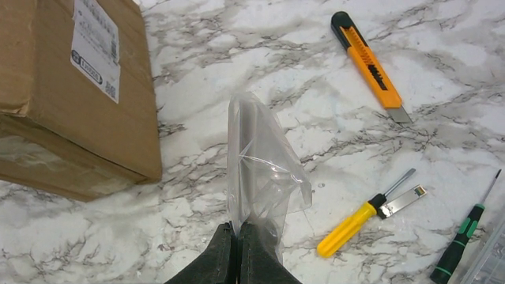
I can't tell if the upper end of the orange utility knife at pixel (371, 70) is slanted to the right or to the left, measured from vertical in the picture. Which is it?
Left.

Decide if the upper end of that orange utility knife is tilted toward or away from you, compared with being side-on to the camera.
Away.

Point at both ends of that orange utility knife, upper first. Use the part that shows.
(334, 14) and (406, 124)

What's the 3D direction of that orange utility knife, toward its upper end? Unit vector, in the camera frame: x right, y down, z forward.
[-0.41, -0.83, 0.39]

